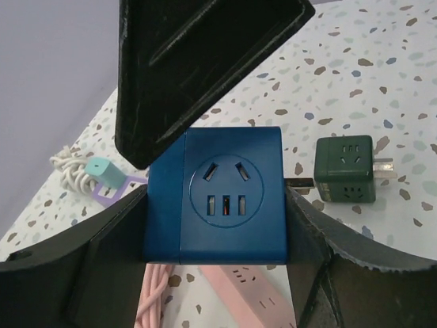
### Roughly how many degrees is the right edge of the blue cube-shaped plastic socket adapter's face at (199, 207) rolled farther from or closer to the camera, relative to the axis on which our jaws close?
4 deg closer to the camera.

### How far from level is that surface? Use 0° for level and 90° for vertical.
27 deg.

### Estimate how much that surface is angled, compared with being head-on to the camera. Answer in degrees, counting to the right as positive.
-10

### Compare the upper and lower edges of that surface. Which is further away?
The upper edge.

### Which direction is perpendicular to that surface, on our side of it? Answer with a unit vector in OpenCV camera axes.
x=-0.10, y=-0.28, z=-0.95

